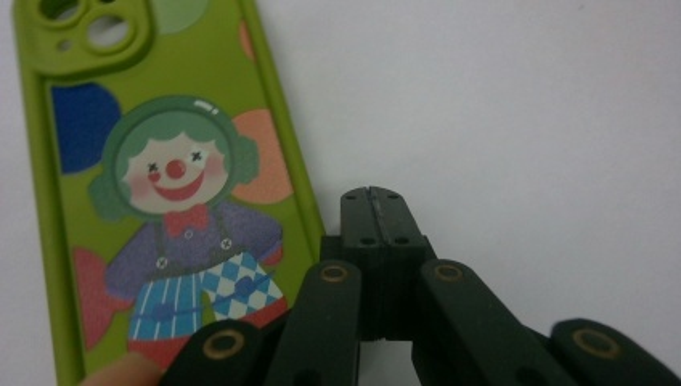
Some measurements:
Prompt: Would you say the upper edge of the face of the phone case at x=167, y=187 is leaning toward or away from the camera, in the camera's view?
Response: away

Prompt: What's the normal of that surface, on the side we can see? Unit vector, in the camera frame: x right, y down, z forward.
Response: [0.07, -0.17, -0.98]

